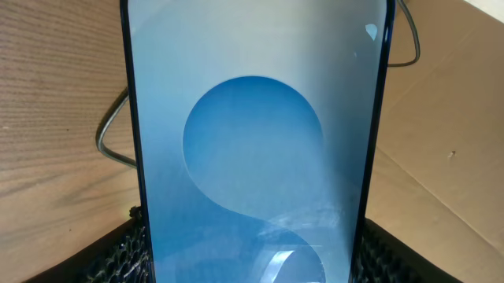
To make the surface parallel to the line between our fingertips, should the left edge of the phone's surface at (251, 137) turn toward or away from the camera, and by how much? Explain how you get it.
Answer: Normal (right, down, forward): [0.00, 0.23, -0.97]
Line between the fingertips: [1.00, 0.01, -0.01]
Result: 0°.
